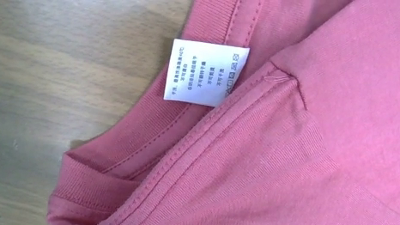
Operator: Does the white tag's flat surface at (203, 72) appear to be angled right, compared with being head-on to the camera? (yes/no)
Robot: Yes
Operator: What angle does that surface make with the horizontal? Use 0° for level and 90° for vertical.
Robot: 0 deg
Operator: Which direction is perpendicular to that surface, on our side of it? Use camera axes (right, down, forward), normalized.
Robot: [0.15, 0.19, -0.97]
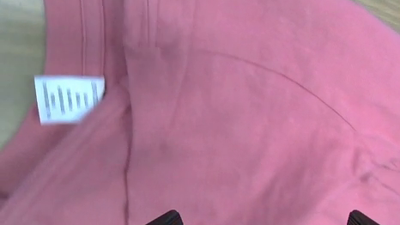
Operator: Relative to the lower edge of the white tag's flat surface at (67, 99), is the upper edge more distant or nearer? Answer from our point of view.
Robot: Nearer
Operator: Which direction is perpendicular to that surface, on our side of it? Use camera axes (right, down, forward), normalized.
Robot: [0.31, 0.25, -0.92]
